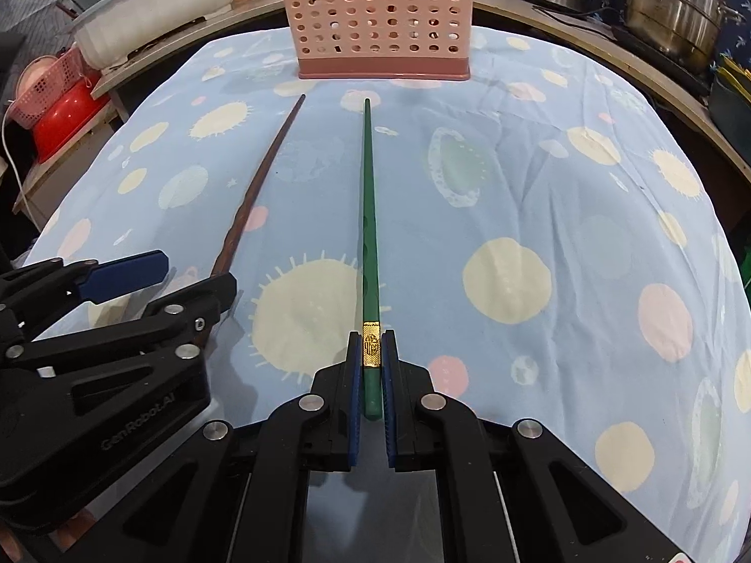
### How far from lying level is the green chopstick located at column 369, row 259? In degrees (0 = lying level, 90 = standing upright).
3°

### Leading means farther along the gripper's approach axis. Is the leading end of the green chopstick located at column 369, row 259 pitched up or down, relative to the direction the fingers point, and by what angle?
40° up

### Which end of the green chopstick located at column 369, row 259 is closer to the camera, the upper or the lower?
the lower end

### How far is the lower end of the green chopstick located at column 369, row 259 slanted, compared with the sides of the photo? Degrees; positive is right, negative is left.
1

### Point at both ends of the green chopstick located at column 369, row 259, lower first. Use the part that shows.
column 373, row 419 and column 367, row 98

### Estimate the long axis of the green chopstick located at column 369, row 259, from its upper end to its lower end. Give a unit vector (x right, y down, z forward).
[0.03, 0.85, -0.53]

